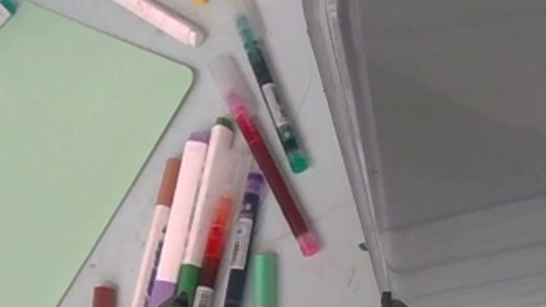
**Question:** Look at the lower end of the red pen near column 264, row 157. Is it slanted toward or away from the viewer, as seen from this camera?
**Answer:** Toward the viewer

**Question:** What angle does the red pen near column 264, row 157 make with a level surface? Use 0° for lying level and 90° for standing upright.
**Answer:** 1 deg

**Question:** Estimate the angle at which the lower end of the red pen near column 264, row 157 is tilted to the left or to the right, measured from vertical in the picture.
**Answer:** 27 deg to the right

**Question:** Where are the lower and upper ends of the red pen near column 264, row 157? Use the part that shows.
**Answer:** column 313, row 254 and column 213, row 58

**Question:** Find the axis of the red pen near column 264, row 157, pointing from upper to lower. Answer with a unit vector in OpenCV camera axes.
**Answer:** (0.41, 0.78, -0.47)

